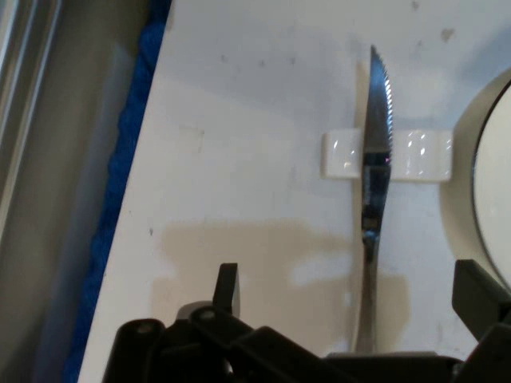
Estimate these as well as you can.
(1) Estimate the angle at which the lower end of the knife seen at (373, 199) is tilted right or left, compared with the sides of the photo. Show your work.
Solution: Ends: lower (365, 353); upper (383, 45)
Result: left by 3°
